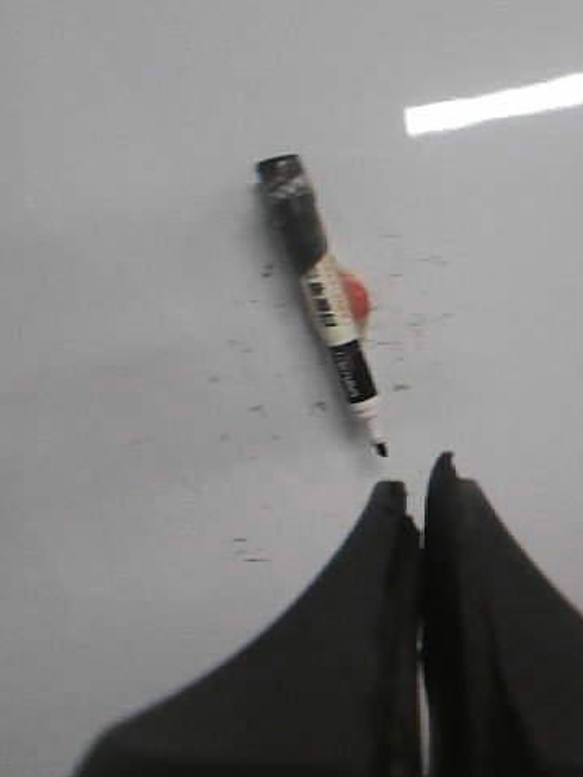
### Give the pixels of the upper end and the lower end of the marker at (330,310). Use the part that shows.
(275,156) and (383,456)

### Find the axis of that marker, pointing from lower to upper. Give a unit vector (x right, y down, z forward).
(-0.35, -0.90, -0.26)

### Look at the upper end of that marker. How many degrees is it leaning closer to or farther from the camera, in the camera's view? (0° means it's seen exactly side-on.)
Closer by 11 degrees.

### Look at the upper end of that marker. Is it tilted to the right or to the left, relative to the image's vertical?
Left.

